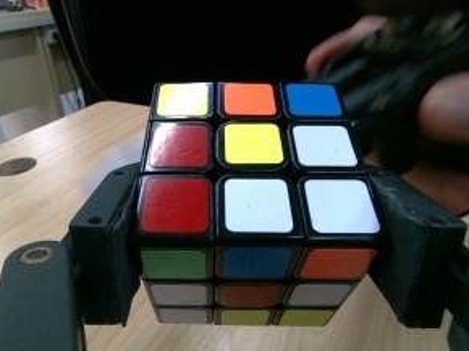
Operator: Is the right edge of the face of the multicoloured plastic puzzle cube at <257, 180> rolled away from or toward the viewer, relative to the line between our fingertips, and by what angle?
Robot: 1° away.
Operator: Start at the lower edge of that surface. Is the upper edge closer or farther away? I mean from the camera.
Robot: Farther away.
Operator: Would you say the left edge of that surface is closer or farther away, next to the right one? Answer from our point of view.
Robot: Closer.
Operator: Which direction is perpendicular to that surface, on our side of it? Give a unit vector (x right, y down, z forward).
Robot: (0.07, -0.60, -0.79)
